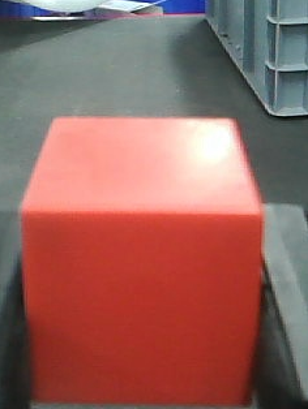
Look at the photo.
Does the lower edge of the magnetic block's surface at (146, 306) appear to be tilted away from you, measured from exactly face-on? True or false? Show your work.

Normal (right, down, forward): [0.04, 0.57, -0.82]
Result: true

